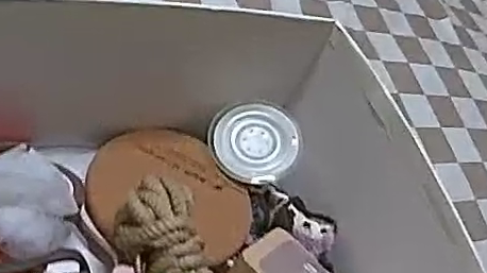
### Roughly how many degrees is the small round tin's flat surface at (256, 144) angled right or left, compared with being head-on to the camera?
6 degrees right.

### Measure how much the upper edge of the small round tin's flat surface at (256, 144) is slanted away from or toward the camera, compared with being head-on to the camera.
30 degrees away from the camera.

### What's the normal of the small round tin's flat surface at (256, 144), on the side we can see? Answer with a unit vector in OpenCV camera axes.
x=0.07, y=-0.51, z=-0.86

